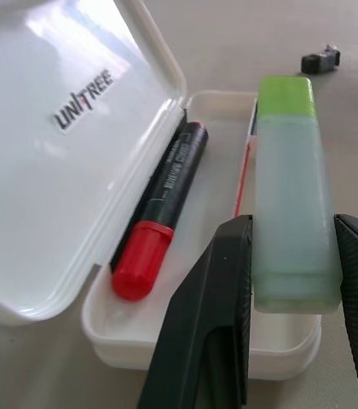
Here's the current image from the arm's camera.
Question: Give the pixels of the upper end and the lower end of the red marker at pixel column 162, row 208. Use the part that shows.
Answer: column 197, row 122 and column 125, row 299

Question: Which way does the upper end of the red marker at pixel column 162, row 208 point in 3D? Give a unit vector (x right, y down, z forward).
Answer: (0.25, -0.71, 0.66)

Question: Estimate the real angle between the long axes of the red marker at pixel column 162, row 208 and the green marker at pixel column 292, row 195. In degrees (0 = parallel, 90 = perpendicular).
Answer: 6°.

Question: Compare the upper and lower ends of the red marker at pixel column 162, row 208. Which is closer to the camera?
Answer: Lower.

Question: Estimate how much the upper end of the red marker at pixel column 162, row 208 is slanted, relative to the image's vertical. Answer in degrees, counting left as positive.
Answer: -22

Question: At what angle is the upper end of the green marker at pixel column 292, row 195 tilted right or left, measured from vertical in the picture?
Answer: 3° left.

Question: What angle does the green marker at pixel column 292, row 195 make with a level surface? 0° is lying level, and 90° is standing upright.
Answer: 6°.

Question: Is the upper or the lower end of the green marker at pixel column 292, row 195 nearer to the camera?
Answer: Lower.

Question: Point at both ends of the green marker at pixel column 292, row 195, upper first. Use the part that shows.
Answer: column 285, row 75 and column 299, row 314

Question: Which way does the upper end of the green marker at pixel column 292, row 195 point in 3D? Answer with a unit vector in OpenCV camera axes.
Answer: (0.17, -0.76, 0.63)

